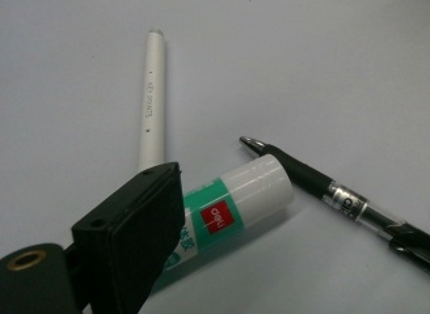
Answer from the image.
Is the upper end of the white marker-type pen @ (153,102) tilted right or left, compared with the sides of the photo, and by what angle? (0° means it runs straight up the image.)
Right by 3 degrees
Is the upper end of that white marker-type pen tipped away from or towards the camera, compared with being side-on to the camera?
Away
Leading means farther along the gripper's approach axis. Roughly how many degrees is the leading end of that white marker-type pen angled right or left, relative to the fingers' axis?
Left by 15 degrees
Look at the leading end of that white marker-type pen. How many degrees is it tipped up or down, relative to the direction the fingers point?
Up by 38 degrees
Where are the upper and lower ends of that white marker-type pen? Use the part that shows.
(157,30) and (150,171)
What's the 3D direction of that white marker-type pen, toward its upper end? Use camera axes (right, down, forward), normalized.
x=-0.08, y=-0.80, z=0.59
